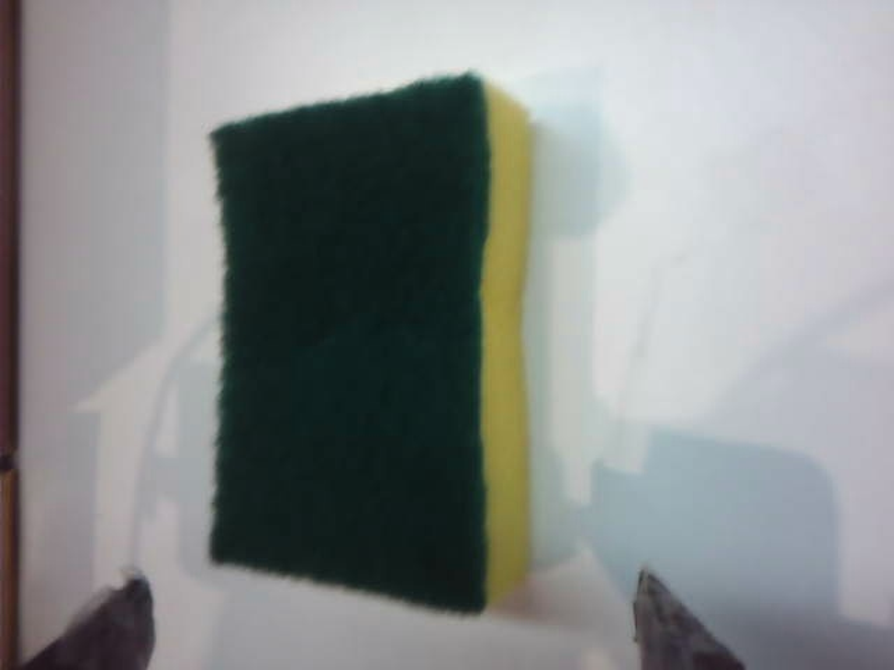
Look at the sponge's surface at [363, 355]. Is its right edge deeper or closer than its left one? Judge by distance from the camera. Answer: Closer.
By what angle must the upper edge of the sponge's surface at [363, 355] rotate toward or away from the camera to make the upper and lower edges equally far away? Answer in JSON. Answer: {"turn": "away", "degrees": 2}
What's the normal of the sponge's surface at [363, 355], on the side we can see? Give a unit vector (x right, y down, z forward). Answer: [-0.45, 0.00, -0.89]
